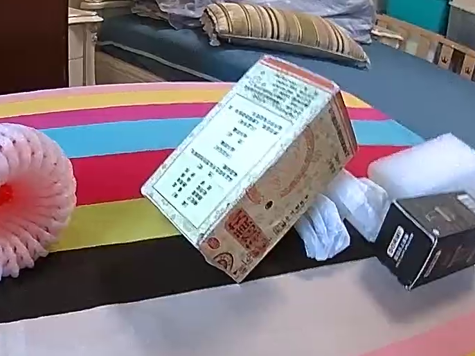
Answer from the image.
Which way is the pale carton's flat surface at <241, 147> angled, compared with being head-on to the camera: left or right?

left

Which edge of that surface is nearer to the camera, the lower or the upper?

lower

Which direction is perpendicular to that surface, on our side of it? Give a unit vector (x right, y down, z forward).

(-0.41, -0.48, -0.78)

